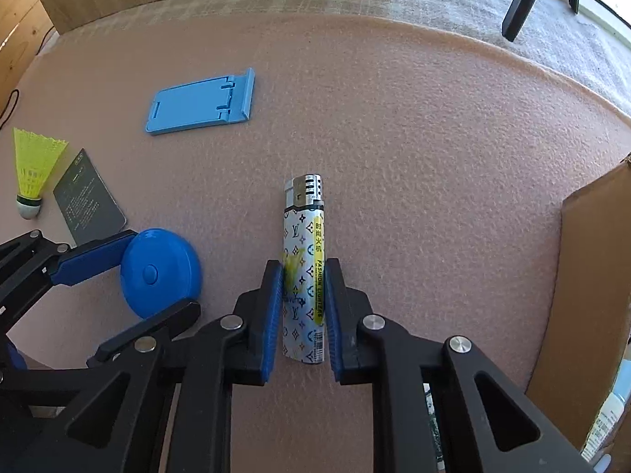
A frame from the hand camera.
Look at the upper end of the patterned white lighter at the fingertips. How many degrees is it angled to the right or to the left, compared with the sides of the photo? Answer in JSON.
{"direction": "none", "degrees": 0}
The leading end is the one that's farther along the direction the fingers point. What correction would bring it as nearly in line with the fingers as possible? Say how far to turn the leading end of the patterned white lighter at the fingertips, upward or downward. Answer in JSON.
{"turn": "down", "degrees": 59}
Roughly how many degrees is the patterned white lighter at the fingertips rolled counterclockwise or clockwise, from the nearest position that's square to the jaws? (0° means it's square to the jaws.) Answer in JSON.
{"direction": "none", "degrees": 0}
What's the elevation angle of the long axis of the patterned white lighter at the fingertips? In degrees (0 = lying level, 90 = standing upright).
2 degrees
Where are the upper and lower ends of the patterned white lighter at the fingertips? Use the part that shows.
x=303, y=174 and x=303, y=363
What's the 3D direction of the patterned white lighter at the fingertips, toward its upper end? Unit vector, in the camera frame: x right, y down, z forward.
(-0.01, -0.99, 0.14)
